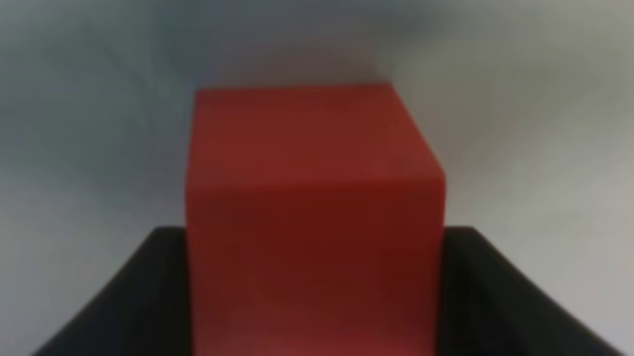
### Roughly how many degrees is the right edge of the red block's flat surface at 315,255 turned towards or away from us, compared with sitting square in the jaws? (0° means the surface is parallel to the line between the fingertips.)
Away by 6°.

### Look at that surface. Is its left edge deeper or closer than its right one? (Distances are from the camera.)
Closer.

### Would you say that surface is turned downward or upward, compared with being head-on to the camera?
Down.

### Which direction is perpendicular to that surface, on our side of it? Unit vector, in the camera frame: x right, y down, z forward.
(0.13, 0.39, -0.91)

